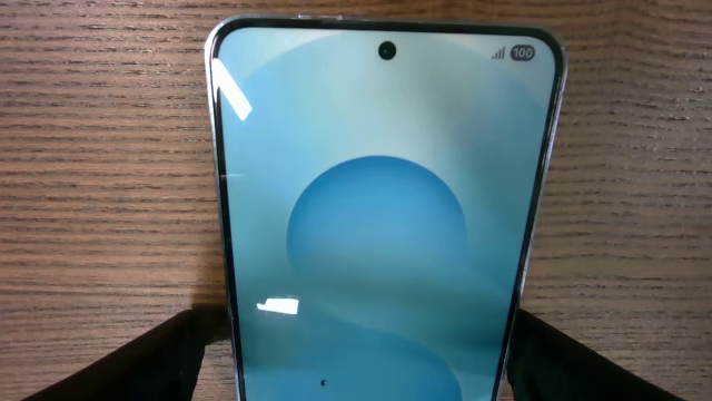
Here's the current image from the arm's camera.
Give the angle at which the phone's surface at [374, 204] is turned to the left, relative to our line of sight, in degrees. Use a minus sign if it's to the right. -4
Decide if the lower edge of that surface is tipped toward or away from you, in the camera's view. Away from me.
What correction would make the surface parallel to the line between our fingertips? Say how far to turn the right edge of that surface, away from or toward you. Turn it toward me by 1 degree.
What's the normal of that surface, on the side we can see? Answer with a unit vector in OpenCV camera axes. [0.02, 0.27, -0.96]
